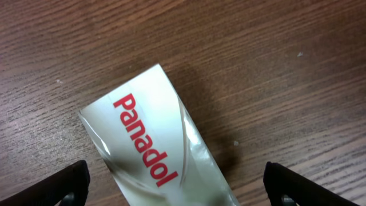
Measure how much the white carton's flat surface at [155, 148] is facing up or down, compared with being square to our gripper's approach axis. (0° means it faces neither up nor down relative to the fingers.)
up by 24 degrees

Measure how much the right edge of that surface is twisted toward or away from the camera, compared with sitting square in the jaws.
0 degrees

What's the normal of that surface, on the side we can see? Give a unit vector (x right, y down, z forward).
(0.00, 0.02, -1.00)

